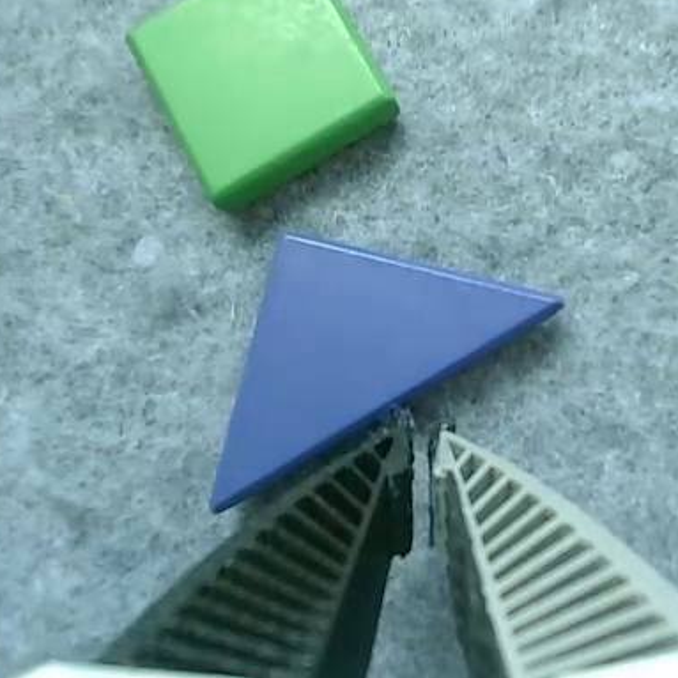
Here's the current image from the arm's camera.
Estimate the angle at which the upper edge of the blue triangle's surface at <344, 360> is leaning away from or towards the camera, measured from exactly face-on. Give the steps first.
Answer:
Normal (right, down, forward): [-0.24, -0.09, -0.97]
Result: Away by 4°
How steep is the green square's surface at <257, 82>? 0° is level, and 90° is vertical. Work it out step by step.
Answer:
Normal (right, down, forward): [-0.23, -0.09, -0.97]
Up: [-0.23, -0.09, -0.97]
Result: 0°
